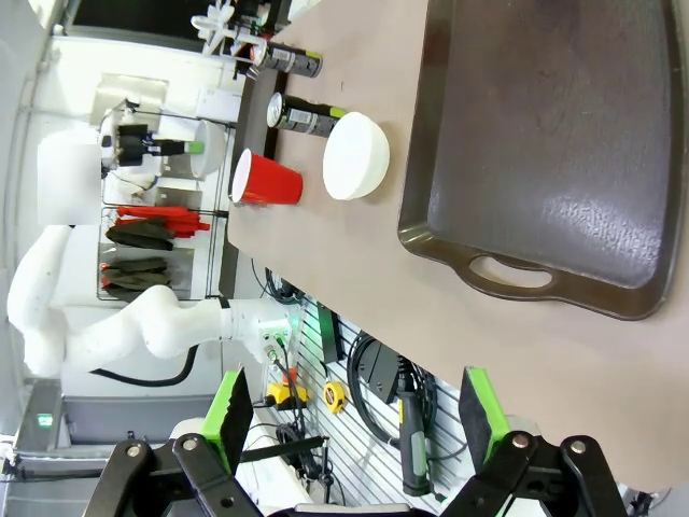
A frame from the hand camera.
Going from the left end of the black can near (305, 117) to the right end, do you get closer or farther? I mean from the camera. Farther.
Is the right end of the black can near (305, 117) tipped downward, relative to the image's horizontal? Yes.
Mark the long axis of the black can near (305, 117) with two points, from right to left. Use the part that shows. (343, 124) and (267, 110)
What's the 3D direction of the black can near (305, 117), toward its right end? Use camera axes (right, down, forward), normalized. (0.88, 0.03, 0.47)
